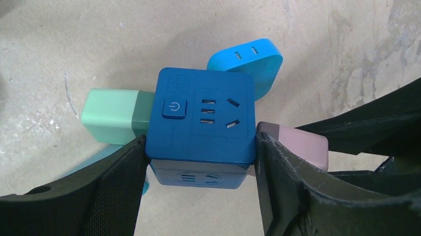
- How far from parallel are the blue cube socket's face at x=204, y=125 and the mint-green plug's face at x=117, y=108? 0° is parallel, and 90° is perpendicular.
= 5°
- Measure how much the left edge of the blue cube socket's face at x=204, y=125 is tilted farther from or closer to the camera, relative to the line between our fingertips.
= 5° closer
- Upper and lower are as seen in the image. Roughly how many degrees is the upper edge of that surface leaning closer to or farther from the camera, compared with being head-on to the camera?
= 23° farther
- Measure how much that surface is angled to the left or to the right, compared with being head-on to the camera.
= 3° right
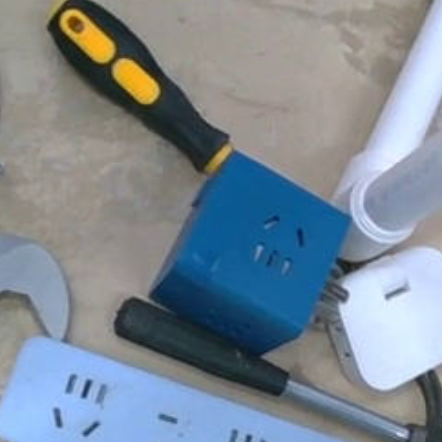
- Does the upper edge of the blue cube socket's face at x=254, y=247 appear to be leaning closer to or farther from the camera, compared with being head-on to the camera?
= farther
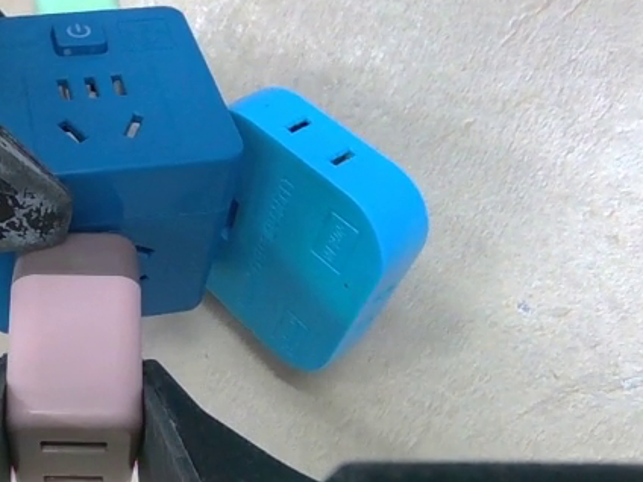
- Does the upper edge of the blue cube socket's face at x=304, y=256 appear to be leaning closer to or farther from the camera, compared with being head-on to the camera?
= closer
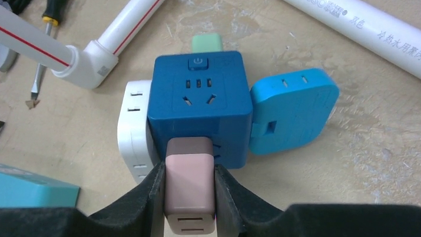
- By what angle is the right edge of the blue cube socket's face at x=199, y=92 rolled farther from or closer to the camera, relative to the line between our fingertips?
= 5° closer
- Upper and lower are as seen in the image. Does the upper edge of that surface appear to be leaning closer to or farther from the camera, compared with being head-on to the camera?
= farther
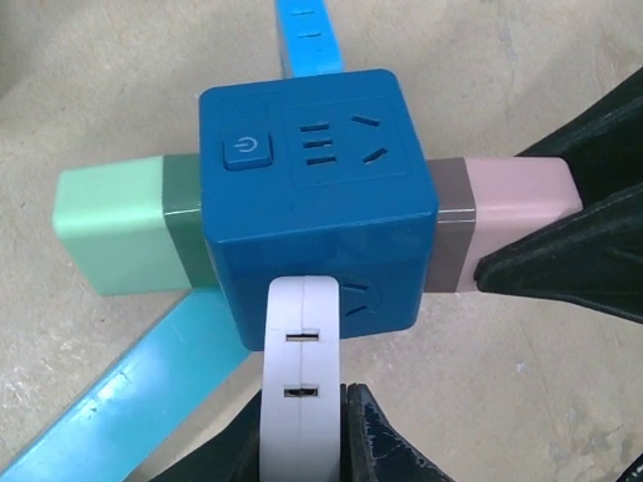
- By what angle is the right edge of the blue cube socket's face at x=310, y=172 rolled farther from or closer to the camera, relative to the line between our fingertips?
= 1° closer
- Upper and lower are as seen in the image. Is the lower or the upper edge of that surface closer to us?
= lower
